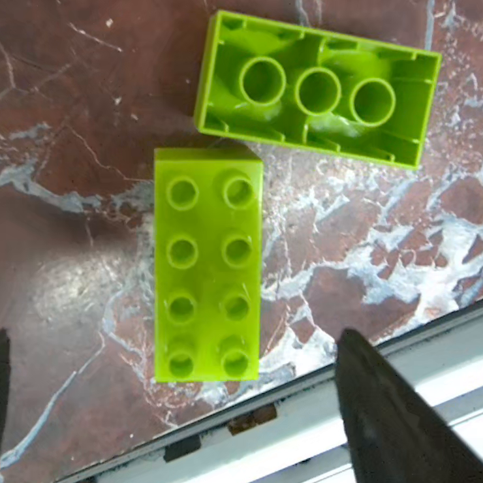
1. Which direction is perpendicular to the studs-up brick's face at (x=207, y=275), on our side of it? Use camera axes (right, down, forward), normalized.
[0.23, 0.37, -0.90]
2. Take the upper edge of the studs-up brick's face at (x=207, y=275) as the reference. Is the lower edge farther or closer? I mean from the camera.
farther
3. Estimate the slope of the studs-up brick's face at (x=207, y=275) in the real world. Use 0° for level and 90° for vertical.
2°
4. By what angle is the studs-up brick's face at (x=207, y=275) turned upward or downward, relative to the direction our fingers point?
21° upward
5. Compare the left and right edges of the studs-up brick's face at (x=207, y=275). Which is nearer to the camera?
the left edge
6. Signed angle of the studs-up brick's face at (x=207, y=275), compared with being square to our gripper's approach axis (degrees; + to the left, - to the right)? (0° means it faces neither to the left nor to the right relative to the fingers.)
-4
